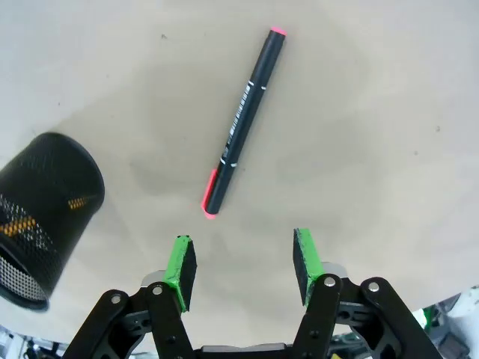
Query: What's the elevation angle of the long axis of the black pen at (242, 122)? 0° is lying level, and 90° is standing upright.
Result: 0°.
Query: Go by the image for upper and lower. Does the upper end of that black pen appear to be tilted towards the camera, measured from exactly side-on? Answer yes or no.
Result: Yes.
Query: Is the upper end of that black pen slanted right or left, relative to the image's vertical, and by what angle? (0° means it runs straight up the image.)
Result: Right by 21°.
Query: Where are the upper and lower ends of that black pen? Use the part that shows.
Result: (279, 28) and (207, 217)
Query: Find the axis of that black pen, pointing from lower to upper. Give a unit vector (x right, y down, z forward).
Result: [0.33, -0.80, -0.50]
